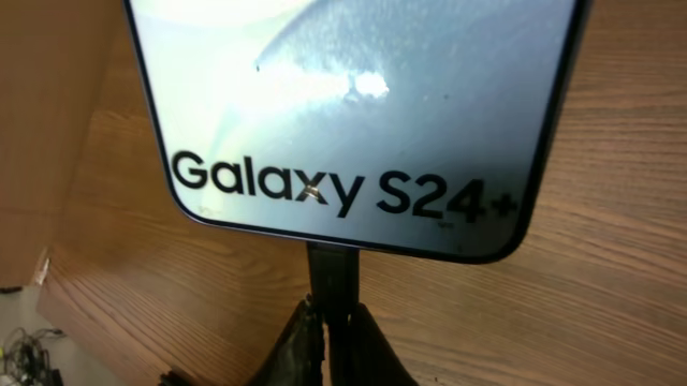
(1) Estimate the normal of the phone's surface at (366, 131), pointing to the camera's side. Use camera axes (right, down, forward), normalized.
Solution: [-0.18, 0.40, -0.90]
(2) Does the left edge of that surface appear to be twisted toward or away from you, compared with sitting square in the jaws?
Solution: away
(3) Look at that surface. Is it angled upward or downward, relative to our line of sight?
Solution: down
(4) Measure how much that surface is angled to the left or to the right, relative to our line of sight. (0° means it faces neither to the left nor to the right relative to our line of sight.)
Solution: 7 degrees left
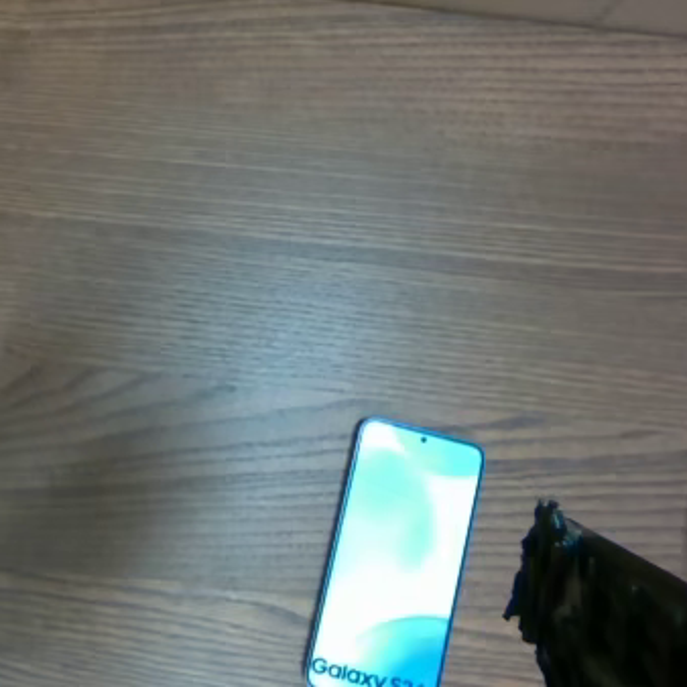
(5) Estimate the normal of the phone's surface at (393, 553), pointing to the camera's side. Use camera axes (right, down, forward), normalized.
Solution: [0.25, -0.08, -0.96]
